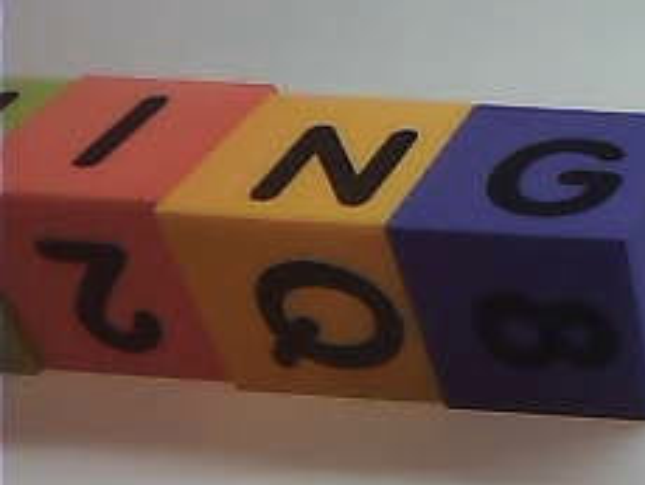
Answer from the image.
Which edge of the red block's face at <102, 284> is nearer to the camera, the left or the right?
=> Right.
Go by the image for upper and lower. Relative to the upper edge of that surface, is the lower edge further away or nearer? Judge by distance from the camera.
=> Further away.
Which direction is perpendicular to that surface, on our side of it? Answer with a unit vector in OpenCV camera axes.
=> x=-0.43, y=0.58, z=-0.69
